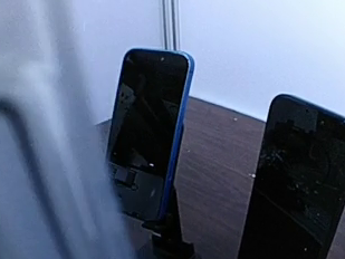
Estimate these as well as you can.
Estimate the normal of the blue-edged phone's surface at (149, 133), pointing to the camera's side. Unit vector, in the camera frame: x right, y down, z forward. (-0.56, -0.03, -0.83)
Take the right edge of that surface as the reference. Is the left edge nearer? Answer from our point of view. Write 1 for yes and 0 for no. 0
